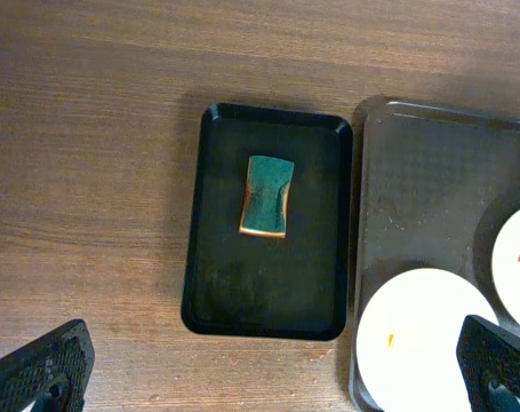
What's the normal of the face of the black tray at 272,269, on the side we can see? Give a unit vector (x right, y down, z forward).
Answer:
(0.07, -0.17, -0.98)
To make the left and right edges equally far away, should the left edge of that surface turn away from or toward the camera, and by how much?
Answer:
Turn it away from the camera by 6°.
